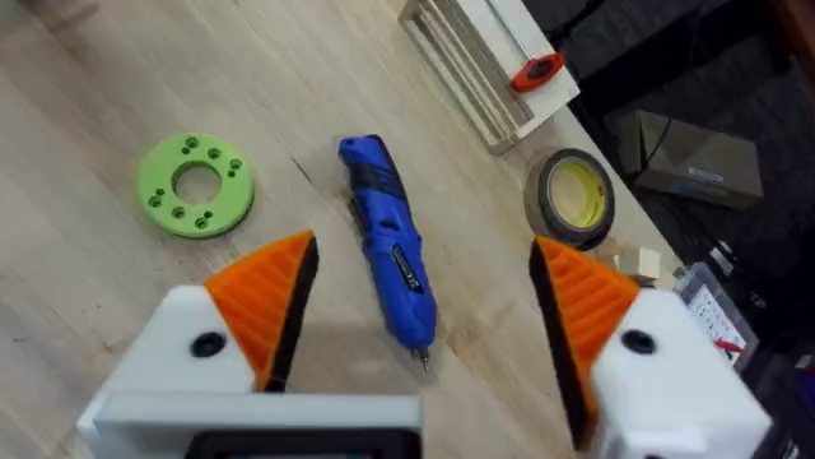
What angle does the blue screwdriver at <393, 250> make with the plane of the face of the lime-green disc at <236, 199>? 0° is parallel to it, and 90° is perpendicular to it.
2 degrees
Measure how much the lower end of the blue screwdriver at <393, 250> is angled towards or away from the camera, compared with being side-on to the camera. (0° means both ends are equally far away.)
Towards by 5 degrees
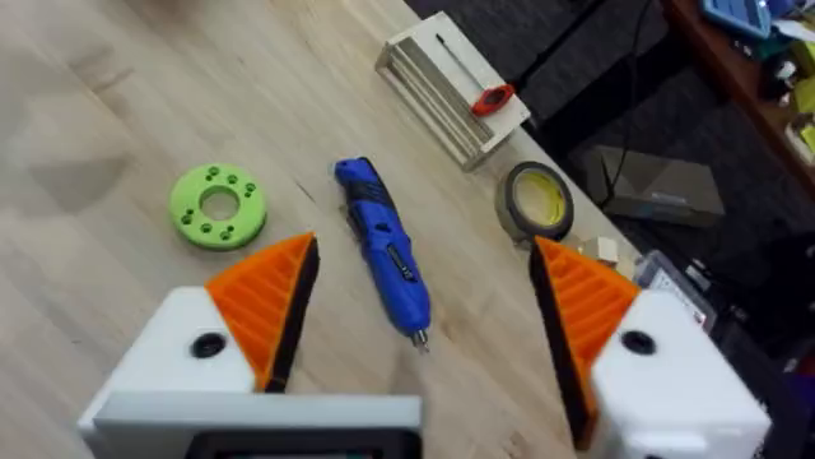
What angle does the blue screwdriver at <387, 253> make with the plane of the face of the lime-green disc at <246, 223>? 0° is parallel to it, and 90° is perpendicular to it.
1 degree
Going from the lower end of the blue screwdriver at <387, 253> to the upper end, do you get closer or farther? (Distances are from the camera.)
Farther
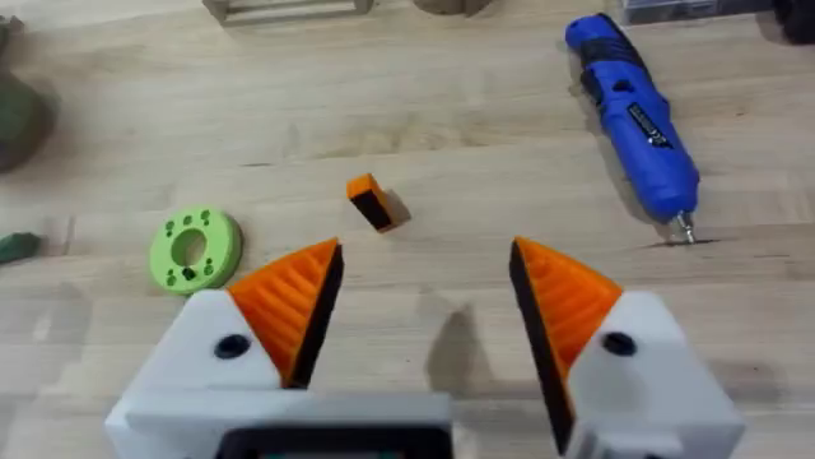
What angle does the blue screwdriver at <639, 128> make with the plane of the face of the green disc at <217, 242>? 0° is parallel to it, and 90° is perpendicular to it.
1 degree
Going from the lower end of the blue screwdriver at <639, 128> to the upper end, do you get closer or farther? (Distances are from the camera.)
Farther
